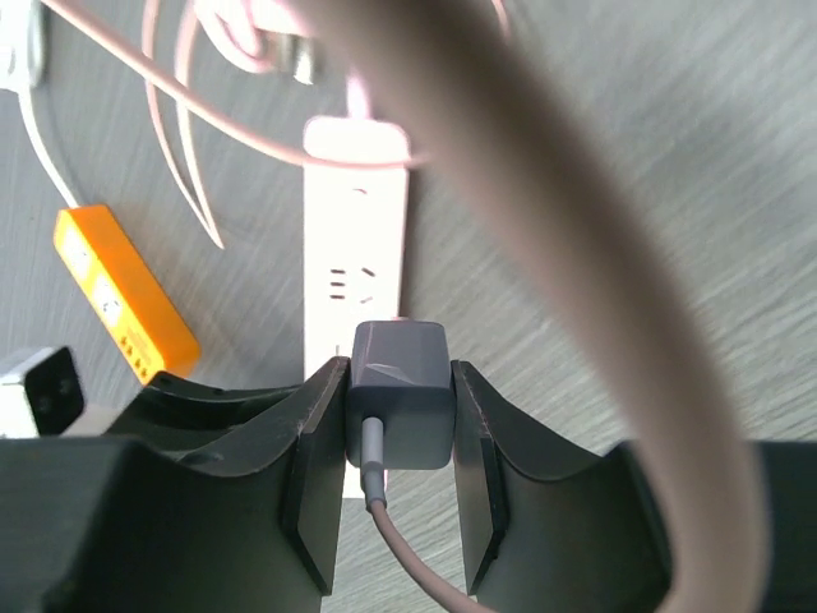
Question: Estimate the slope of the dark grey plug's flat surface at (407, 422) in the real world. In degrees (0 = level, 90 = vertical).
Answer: 37 deg

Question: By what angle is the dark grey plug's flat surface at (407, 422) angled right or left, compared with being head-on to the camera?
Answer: 4 deg right

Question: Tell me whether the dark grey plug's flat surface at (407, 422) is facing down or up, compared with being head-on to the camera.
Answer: down

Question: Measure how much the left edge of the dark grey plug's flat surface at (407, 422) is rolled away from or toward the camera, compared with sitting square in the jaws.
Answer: 4 deg toward

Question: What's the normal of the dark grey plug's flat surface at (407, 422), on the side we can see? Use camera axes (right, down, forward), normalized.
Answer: (0.06, 0.41, -0.91)

